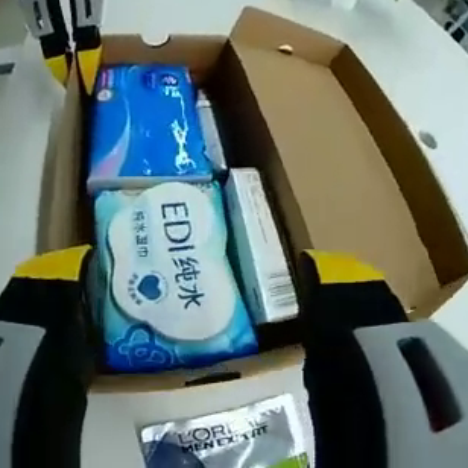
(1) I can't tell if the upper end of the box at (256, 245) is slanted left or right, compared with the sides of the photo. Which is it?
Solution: Left.
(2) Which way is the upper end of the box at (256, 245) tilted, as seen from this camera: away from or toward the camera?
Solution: Away.
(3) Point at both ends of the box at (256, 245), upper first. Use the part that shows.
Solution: (238, 167) and (272, 323)
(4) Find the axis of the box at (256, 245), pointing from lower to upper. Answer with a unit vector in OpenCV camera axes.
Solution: (-0.19, -0.93, 0.32)
